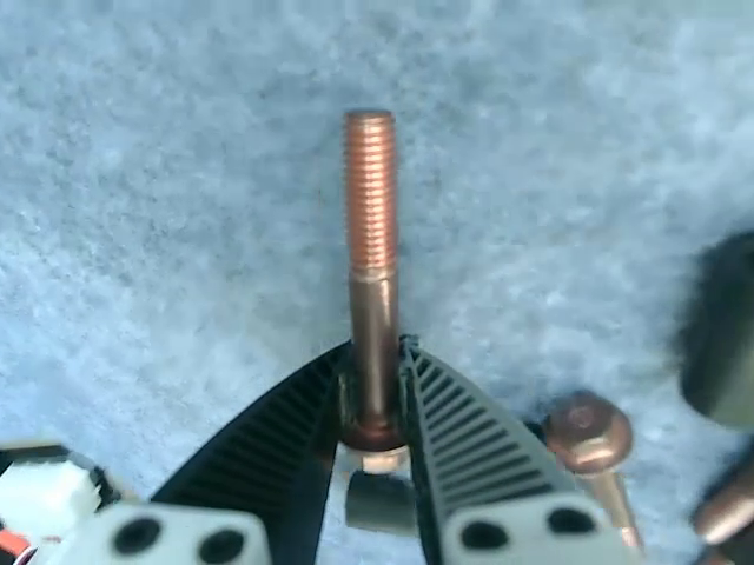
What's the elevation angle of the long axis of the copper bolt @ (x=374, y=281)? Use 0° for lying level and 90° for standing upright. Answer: 10°
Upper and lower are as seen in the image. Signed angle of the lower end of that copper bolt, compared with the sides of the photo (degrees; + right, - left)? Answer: 2
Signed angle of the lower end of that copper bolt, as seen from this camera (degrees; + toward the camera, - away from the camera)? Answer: -28
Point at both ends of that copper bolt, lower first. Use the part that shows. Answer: (x=379, y=451) and (x=368, y=111)
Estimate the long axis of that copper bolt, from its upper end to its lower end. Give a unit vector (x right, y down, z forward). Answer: x=0.03, y=0.90, z=0.43
